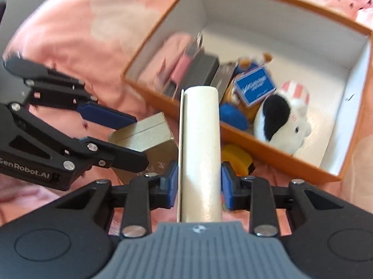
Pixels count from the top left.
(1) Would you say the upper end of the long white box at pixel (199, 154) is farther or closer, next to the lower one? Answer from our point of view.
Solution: farther
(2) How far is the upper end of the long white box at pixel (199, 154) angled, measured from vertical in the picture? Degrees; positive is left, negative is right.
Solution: -2
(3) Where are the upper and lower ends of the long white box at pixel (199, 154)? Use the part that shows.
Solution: (201, 85) and (197, 223)
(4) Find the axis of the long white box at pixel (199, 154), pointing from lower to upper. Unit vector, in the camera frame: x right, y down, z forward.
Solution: (0.05, -0.95, 0.29)
